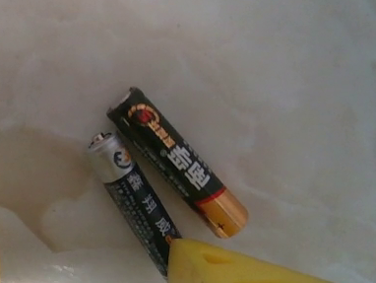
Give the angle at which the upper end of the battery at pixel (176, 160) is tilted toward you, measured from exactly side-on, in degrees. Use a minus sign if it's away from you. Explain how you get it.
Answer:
Ends: upper (120, 97); lower (239, 231)
Axis, lower to upper (right, down, forward): x=-0.62, y=-0.73, z=-0.30
Result: 20
